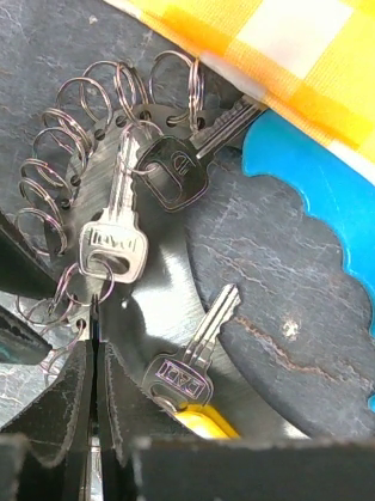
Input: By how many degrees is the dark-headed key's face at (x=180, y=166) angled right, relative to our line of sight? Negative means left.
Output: -8
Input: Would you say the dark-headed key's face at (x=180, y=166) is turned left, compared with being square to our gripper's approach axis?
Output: Yes.
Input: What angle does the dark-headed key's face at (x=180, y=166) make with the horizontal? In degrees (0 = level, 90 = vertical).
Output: 3°.
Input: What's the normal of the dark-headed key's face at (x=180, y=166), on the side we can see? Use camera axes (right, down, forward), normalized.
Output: x=-0.13, y=0.07, z=-0.99
